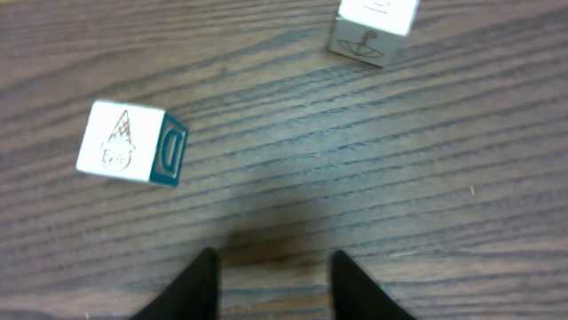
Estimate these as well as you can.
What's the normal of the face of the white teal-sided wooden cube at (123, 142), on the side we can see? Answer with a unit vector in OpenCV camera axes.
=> (0.00, -0.16, -0.99)
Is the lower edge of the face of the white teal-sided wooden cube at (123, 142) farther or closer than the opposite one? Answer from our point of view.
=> closer
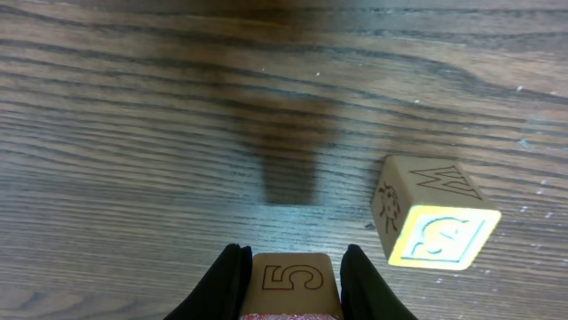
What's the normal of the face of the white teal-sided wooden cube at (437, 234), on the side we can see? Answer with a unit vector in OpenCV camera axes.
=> (-0.03, 0.52, -0.85)
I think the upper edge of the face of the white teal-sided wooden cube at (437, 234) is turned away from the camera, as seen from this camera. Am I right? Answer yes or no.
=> no
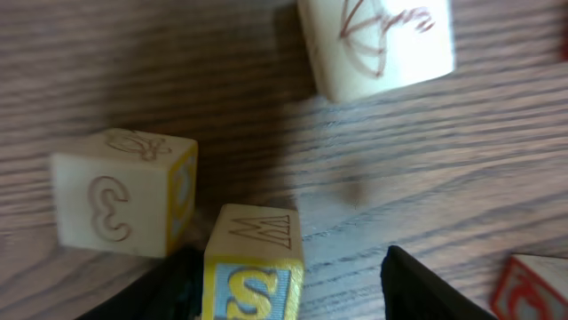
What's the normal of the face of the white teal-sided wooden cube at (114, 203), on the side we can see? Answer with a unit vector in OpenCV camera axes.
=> (0.00, 0.32, -0.95)
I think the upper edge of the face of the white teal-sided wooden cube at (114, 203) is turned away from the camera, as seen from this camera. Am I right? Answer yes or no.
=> no
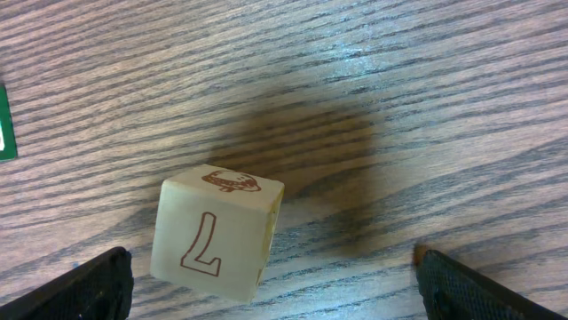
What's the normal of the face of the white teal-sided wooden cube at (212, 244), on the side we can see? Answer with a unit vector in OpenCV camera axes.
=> (-0.10, 0.14, -0.99)
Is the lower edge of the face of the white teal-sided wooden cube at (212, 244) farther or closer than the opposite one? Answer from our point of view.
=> farther
